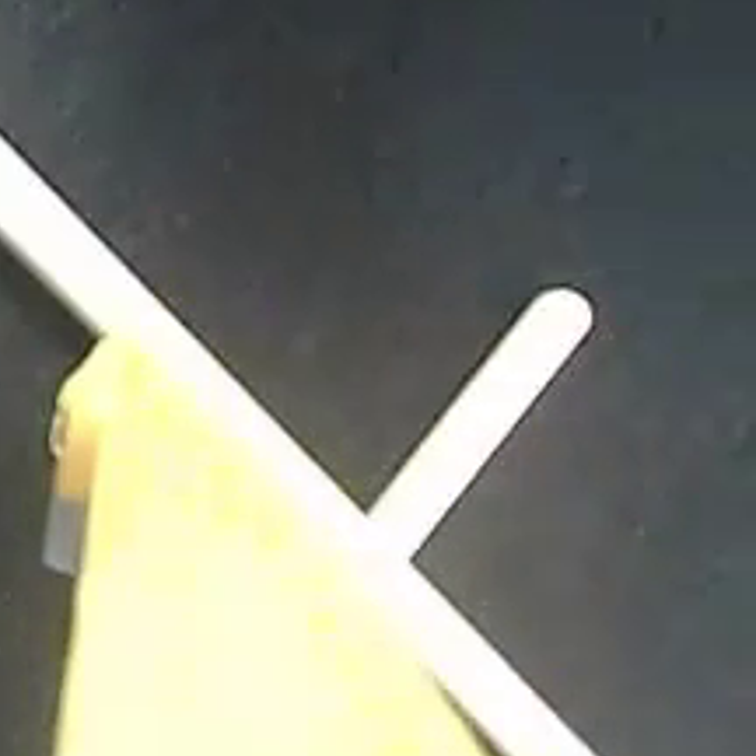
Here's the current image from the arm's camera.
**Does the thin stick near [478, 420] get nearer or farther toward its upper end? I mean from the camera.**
farther

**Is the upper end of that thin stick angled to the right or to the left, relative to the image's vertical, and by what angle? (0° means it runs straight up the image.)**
38 degrees right

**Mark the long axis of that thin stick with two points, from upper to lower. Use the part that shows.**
[577, 292] and [382, 544]

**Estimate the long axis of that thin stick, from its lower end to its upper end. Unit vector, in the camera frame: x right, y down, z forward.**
x=0.57, y=-0.79, z=0.21

